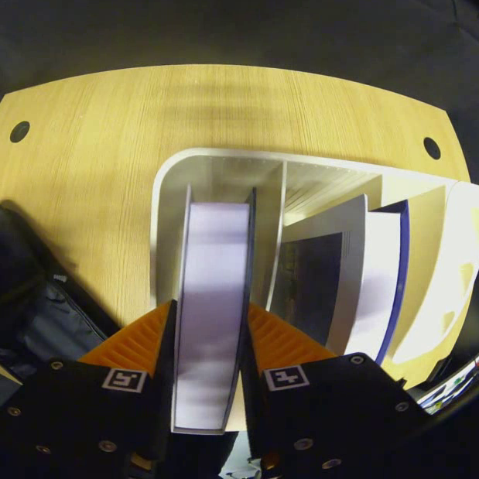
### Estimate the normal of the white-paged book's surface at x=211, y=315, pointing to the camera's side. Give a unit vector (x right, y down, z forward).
[0.15, -0.16, -0.98]

